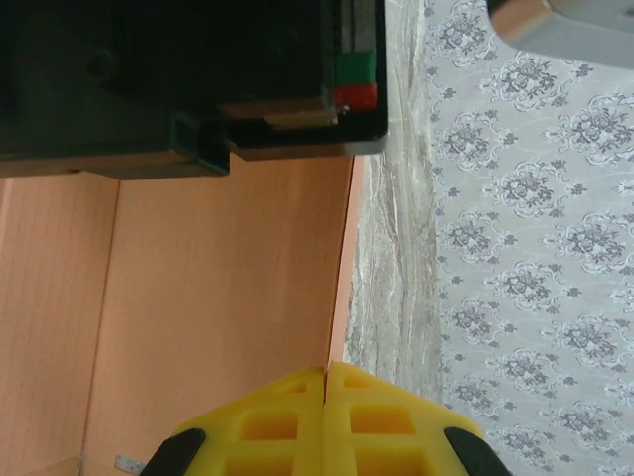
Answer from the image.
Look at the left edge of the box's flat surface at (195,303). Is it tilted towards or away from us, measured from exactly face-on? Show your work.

Normal (right, down, forward): x=-0.32, y=-0.03, z=-0.95
Result: Away from us

